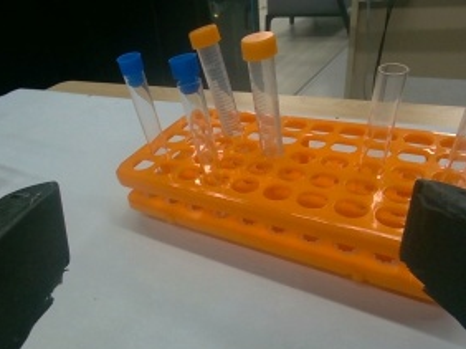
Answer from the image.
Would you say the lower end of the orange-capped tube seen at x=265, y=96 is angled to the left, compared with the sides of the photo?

no

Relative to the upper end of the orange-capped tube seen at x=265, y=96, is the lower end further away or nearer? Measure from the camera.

further away

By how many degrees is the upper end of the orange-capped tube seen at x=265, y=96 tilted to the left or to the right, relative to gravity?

5° to the left

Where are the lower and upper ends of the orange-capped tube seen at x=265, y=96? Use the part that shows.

x=274, y=156 and x=256, y=32

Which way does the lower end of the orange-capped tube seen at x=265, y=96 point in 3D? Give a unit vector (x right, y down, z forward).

(0.19, 0.78, 0.60)

